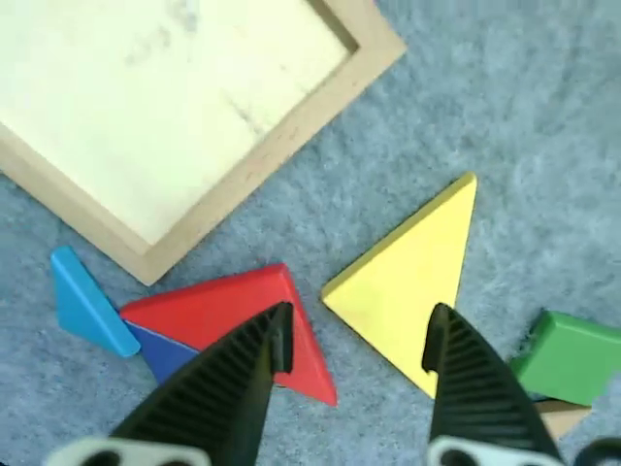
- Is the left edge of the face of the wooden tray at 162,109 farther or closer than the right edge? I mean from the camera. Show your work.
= Normal (right, down, forward): (-0.07, 0.44, -0.90)
Result: farther
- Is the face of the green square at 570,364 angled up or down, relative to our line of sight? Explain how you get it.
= Normal (right, down, forward): (-0.07, 0.44, -0.90)
Result: down
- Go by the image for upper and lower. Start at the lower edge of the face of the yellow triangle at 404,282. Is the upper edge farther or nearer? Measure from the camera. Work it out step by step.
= Normal (right, down, forward): (-0.02, 0.46, -0.89)
Result: nearer
